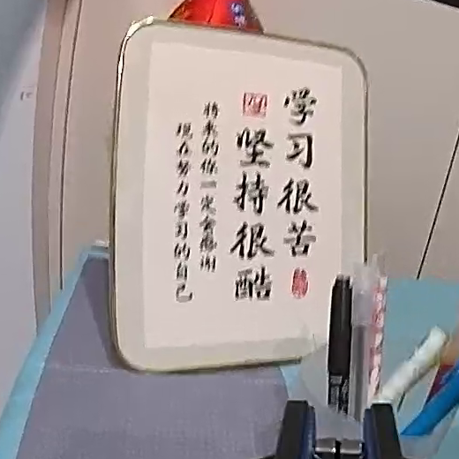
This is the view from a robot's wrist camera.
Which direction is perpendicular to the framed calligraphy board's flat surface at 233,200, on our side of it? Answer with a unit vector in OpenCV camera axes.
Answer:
[0.31, -0.03, -0.95]
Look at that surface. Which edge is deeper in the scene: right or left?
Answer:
The right edge.
